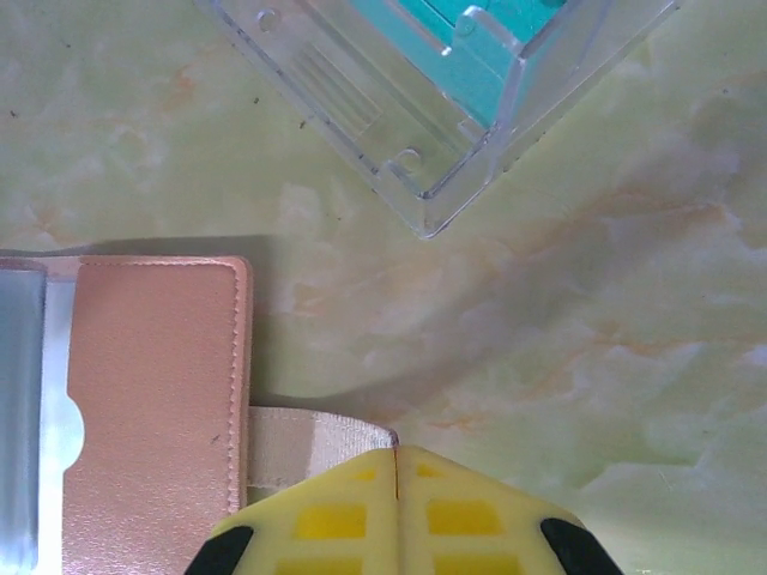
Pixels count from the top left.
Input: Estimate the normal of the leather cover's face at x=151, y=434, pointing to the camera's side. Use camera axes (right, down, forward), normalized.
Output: (-0.21, -0.06, -0.97)
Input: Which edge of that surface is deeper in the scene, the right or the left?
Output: left
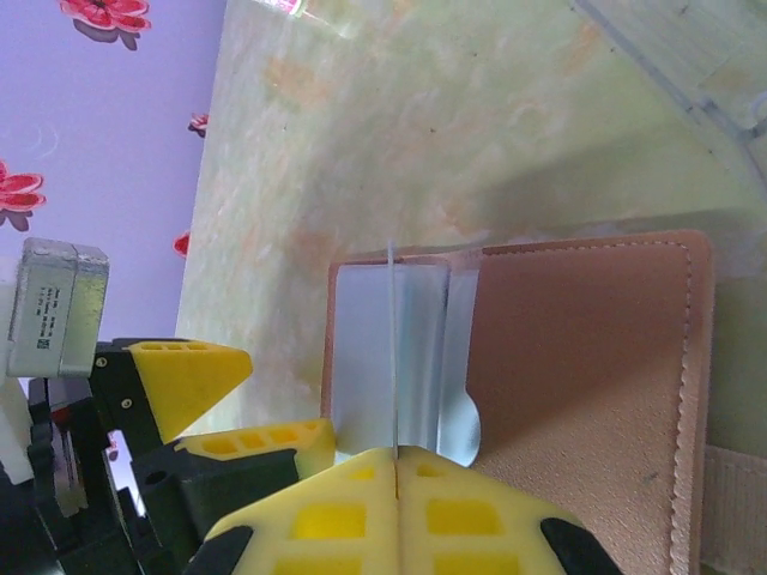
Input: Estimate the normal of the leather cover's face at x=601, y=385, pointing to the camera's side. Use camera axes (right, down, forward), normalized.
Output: (-0.83, -0.12, -0.55)
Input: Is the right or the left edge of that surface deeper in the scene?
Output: left
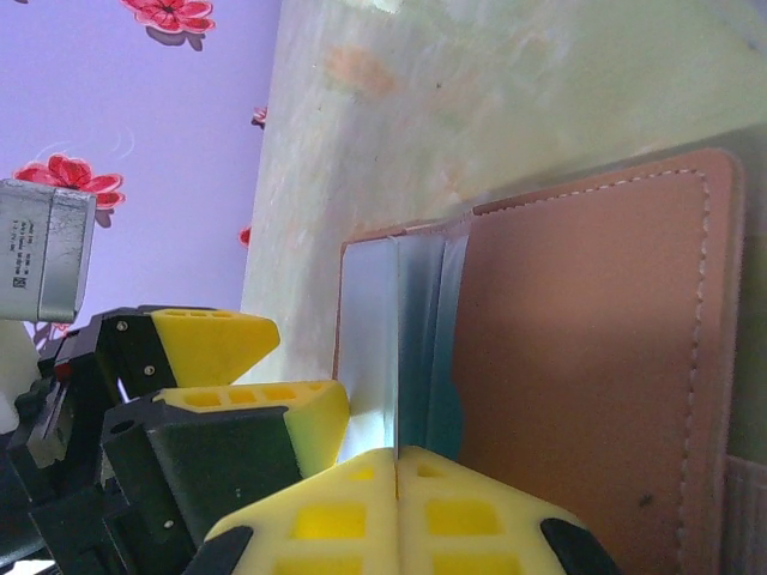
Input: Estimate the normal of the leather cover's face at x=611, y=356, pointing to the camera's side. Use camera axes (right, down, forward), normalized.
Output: (-0.91, -0.11, -0.39)
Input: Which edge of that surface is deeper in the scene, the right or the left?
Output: left
